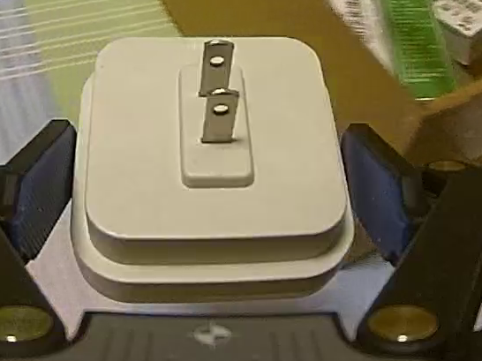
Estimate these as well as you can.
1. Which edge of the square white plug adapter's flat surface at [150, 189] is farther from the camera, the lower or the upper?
the upper edge
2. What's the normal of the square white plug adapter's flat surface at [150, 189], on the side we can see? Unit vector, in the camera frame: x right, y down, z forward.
(0.09, -0.52, -0.85)
